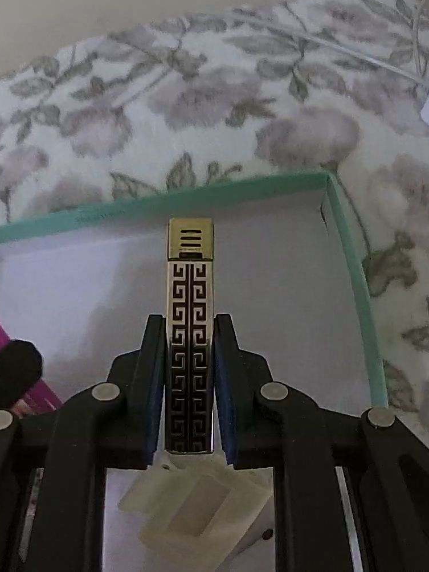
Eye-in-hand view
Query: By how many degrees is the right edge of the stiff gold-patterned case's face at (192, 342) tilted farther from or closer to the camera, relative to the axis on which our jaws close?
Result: closer by 2 degrees
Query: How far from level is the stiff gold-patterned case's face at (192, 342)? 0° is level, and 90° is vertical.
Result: 12 degrees
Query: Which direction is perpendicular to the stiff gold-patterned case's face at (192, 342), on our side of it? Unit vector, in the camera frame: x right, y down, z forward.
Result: [0.06, -0.21, -0.98]
